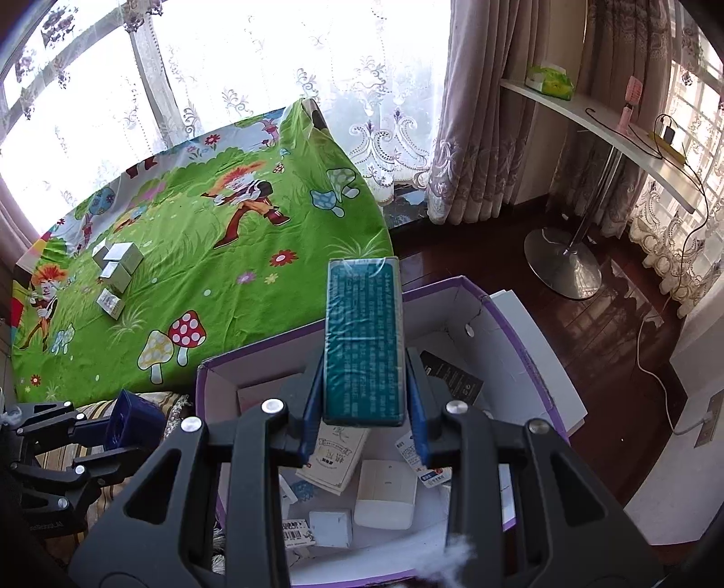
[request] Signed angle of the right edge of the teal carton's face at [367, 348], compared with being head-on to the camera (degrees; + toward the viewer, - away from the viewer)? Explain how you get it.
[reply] Normal (right, down, forward): (-0.10, -0.46, -0.88)
Result: 5
